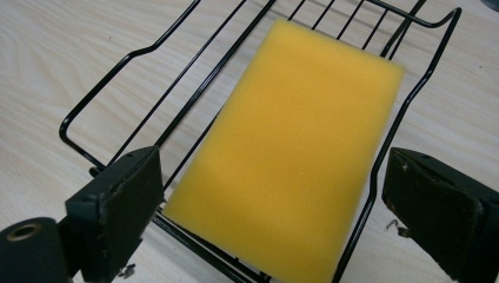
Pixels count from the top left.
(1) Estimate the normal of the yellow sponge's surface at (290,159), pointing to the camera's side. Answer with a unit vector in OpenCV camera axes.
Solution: (-0.02, -0.32, -0.95)
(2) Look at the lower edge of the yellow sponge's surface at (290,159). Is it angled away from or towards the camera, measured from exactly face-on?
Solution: towards the camera
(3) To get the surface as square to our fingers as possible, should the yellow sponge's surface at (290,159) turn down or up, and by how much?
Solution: turn it 37° down
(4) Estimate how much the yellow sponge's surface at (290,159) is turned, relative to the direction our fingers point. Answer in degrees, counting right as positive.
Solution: -2
